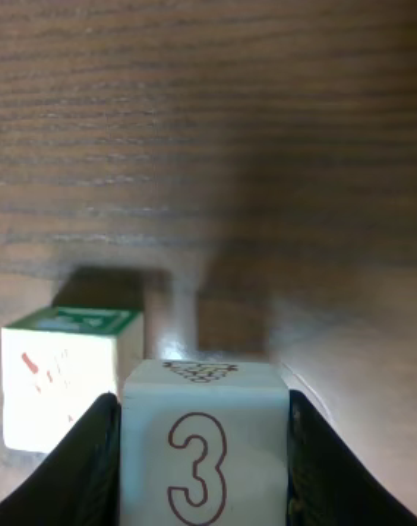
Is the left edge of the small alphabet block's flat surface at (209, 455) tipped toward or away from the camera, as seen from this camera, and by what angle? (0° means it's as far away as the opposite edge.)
toward the camera by 4 degrees
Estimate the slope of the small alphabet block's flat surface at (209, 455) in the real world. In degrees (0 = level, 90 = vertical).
15 degrees
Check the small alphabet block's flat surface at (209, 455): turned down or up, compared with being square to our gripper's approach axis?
up
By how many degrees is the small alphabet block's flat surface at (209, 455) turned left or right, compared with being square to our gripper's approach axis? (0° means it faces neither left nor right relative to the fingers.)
right by 3 degrees
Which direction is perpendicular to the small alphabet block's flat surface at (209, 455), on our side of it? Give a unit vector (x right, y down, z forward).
(0.07, -0.09, -0.99)
